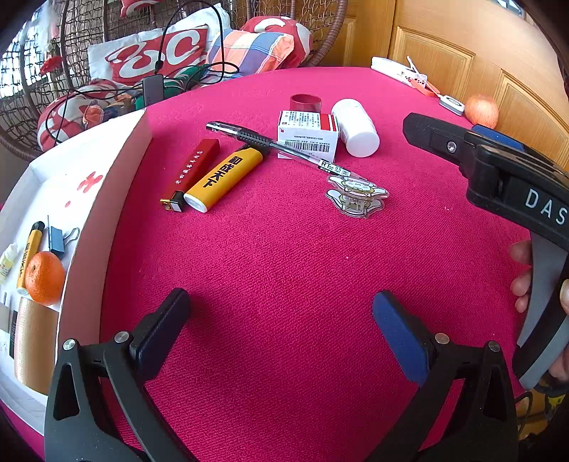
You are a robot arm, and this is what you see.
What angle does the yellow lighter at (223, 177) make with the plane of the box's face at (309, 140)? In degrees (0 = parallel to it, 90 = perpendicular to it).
65°
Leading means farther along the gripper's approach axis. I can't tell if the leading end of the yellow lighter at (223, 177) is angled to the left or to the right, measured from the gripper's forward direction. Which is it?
to the right
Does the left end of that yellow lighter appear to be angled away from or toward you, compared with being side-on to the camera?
toward me
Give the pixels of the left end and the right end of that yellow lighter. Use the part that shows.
(190, 207) and (258, 149)
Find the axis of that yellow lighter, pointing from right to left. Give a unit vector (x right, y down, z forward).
(-0.52, 0.69, -0.50)
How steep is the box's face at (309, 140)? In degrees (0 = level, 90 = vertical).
89°
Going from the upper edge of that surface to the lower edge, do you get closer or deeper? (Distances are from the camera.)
deeper
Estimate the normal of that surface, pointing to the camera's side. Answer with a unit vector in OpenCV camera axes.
(-0.11, 0.81, -0.58)
